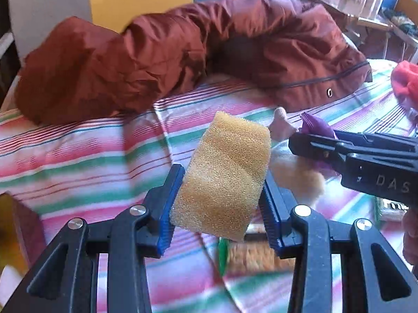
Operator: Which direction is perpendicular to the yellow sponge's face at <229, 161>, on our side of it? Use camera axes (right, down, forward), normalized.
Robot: x=0.08, y=-0.42, z=-0.90
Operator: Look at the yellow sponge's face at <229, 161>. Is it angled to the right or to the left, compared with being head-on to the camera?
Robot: to the right
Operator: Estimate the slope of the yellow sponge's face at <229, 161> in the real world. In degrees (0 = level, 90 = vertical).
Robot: 6°
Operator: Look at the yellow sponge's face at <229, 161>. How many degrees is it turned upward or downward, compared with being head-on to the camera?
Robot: 24° upward
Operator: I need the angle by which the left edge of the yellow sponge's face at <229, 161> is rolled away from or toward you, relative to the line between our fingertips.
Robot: 6° toward me
